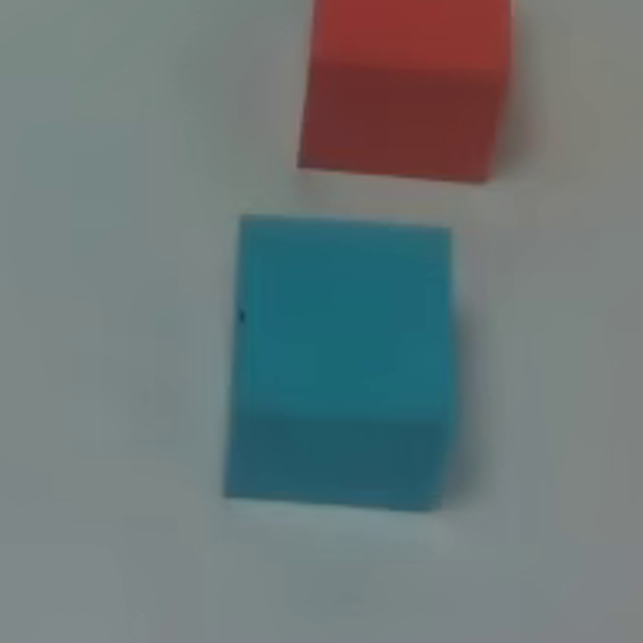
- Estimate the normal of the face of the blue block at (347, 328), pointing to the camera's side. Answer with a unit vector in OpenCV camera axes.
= x=0.05, y=-0.49, z=-0.87
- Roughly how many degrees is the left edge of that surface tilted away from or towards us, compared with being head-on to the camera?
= 4° towards.
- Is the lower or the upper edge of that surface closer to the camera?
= Lower.
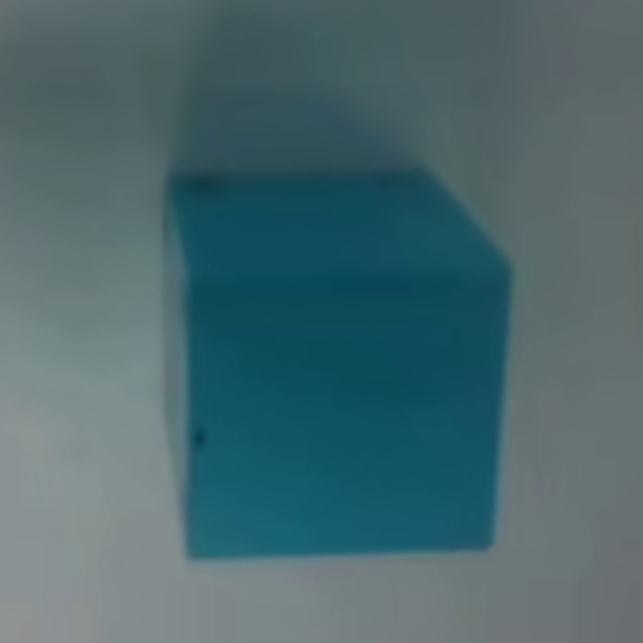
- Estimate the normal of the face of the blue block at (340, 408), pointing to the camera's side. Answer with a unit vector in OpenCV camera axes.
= x=0.16, y=0.26, z=-0.95
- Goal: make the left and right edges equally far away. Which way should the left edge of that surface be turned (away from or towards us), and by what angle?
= Turn it 11° away from us.
